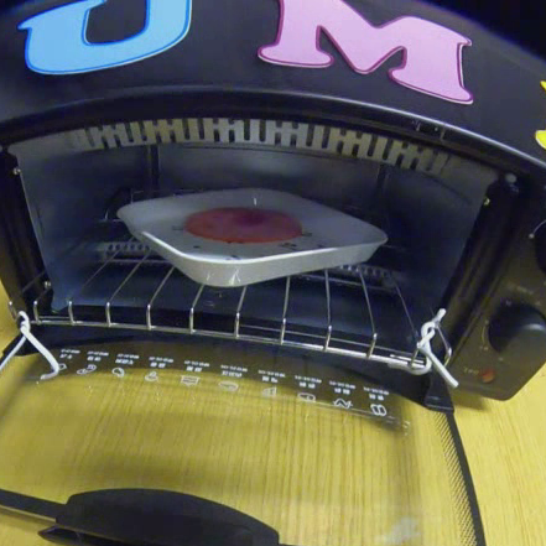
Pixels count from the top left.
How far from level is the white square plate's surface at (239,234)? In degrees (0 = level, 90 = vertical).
2 deg

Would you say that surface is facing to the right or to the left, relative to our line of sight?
right

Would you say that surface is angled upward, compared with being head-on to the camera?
yes

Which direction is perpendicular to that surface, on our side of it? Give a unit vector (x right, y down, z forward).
(0.15, -0.85, -0.50)

